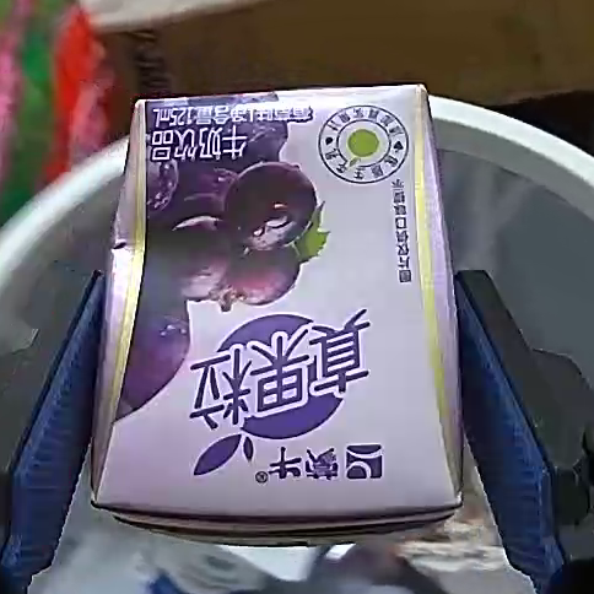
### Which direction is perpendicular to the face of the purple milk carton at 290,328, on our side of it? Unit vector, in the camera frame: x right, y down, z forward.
[-0.11, -0.39, -0.91]

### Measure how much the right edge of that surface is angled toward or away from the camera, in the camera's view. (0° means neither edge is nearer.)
Toward by 7°

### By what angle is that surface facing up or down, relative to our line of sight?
Up by 21°

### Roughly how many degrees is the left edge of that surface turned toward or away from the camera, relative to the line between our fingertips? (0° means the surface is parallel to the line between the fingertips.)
Away by 8°

